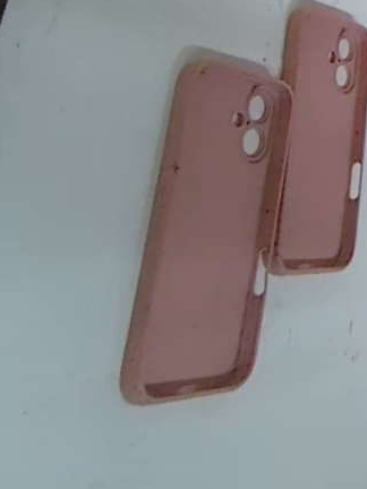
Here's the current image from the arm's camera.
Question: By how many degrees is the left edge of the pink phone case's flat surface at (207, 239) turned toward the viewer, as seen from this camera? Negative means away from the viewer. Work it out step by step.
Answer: Normal (right, down, forward): x=0.76, y=-0.02, z=-0.65
Result: 51

